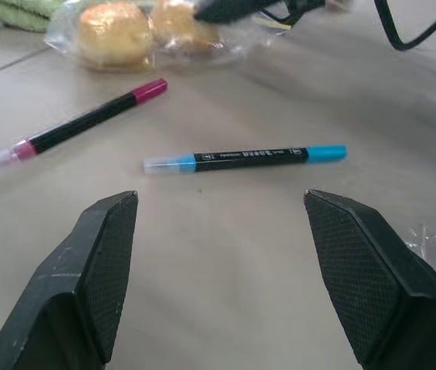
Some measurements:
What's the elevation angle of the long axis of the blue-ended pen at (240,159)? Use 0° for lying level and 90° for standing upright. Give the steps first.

Ends: right (346,151); left (143,167)
Axis, left to right (right, down, forward): (0.97, -0.09, 0.24)
Up: (0.16, -0.61, -0.77)
Result: 1°

